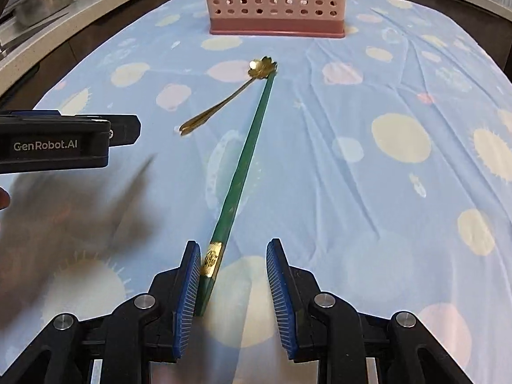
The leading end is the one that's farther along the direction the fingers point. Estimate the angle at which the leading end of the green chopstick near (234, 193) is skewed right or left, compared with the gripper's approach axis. 18 deg right
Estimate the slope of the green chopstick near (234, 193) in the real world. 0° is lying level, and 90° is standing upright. 1 deg
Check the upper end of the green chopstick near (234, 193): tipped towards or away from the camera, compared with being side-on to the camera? Away from the camera
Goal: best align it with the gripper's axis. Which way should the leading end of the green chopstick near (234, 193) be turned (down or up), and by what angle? Turn it 38 deg down
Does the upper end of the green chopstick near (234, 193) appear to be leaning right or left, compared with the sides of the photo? Right
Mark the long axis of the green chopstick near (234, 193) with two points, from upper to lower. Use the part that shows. (273, 71) and (195, 315)
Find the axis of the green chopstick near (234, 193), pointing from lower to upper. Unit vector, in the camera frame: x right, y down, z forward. x=0.21, y=-0.79, z=0.58
